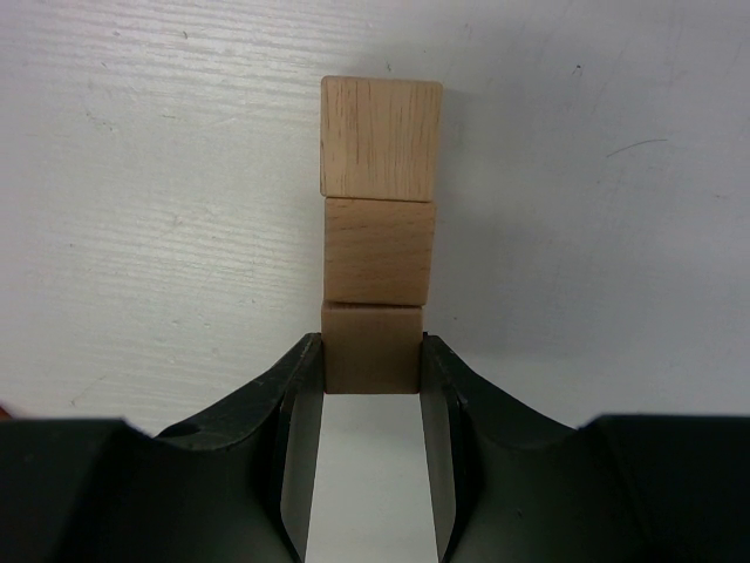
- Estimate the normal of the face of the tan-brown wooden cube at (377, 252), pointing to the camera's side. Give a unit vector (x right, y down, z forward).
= x=0.02, y=0.37, z=-0.93
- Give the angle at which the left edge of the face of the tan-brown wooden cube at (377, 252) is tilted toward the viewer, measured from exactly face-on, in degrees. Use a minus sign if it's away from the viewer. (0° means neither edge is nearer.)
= 2
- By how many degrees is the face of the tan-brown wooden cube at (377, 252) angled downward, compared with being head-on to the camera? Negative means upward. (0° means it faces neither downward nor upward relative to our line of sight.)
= 18
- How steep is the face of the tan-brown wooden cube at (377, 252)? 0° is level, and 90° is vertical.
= 1 degree
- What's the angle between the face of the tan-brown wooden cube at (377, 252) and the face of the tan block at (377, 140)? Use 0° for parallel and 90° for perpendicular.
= 3 degrees
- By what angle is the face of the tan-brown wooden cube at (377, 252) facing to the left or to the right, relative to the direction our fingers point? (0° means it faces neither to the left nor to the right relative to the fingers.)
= 2 degrees to the right
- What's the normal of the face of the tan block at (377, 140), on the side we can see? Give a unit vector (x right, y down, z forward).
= x=0.01, y=0.33, z=-0.95
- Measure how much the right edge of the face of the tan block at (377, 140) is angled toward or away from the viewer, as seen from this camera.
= 1 degree away from the viewer
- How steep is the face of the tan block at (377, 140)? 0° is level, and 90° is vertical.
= 3 degrees
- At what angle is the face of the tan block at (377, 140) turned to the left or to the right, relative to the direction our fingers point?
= 1 degree to the right
